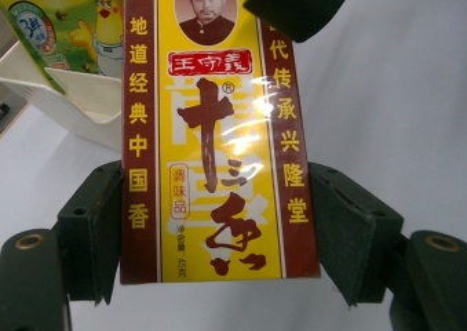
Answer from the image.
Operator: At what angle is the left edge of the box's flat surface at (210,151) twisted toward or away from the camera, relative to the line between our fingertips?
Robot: 1° away from the camera
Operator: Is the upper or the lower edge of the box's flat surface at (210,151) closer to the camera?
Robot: the lower edge
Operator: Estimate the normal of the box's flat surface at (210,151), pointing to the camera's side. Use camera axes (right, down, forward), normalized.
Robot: [0.15, -0.21, -0.97]
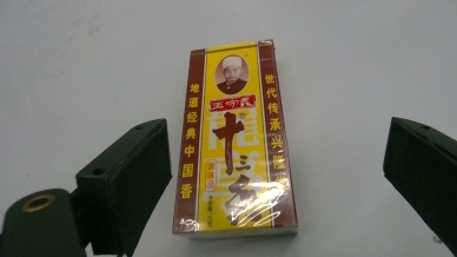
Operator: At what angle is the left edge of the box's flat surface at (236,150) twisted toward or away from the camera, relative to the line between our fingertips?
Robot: 7° away from the camera
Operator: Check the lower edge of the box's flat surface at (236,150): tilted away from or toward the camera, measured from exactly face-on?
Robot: toward the camera
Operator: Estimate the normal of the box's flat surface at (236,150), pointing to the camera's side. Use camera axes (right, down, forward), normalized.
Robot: [-0.19, -0.47, -0.86]
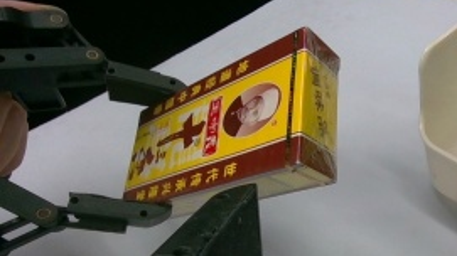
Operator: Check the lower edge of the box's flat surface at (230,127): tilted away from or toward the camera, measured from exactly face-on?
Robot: toward the camera
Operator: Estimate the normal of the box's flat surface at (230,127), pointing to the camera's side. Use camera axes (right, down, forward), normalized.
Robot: [-0.77, -0.36, -0.53]
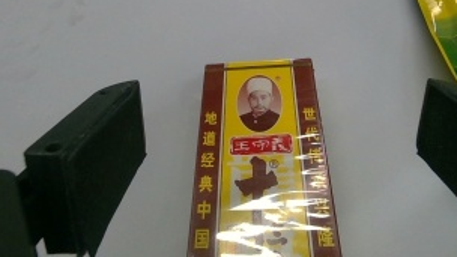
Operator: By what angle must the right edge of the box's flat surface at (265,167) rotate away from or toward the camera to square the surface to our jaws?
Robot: turn it 4° away from the camera
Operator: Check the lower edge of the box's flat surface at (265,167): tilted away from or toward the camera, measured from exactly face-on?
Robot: toward the camera
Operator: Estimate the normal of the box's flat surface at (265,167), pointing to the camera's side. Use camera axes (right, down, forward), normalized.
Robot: [-0.12, -0.48, -0.87]
